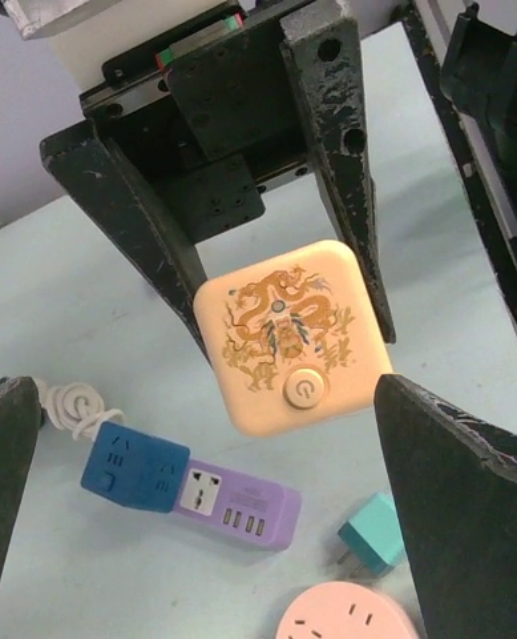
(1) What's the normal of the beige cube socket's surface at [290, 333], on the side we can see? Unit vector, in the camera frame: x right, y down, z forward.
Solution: [-0.11, 0.04, -0.99]
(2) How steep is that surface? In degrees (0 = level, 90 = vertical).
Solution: 35 degrees
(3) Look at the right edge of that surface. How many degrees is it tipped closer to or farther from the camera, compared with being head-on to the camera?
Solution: closer by 3 degrees
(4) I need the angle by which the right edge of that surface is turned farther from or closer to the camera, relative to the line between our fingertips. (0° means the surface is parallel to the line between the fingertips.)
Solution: closer by 11 degrees
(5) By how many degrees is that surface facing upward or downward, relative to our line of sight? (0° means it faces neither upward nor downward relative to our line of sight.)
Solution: down by 4 degrees
